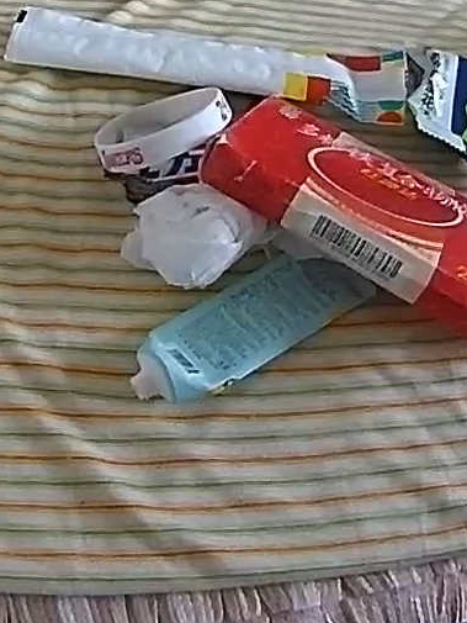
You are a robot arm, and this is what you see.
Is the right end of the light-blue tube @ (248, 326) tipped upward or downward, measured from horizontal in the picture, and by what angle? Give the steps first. Ends: right (363, 262); left (132, 386)
Result: 28° up
